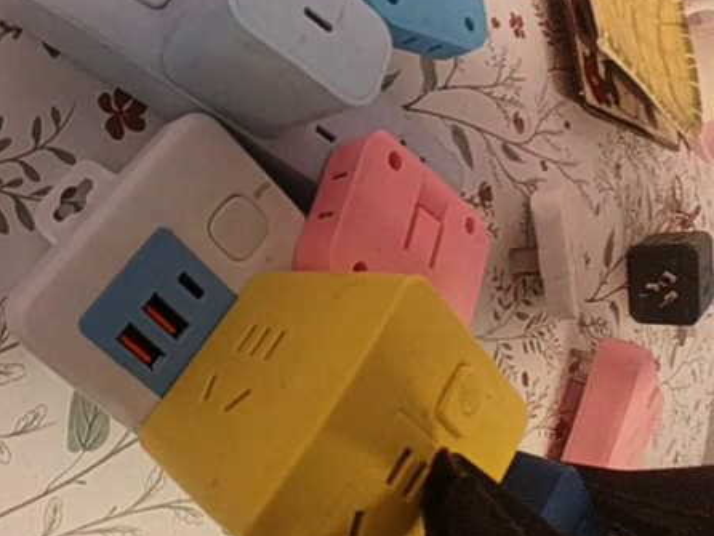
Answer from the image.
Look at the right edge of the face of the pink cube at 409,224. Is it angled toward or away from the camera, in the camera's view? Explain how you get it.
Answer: Normal (right, down, forward): x=0.67, y=-0.04, z=-0.74
Result: away from the camera
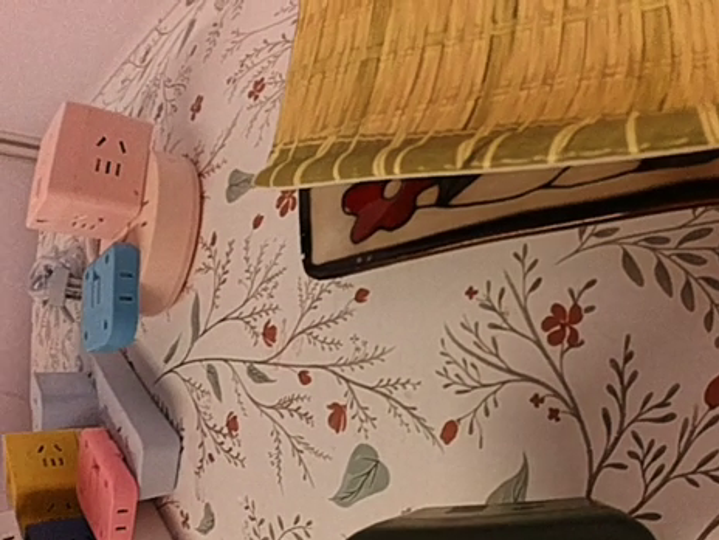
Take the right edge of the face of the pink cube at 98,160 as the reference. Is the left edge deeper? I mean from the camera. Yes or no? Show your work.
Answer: Normal (right, down, forward): x=0.69, y=-0.22, z=-0.69
Result: no
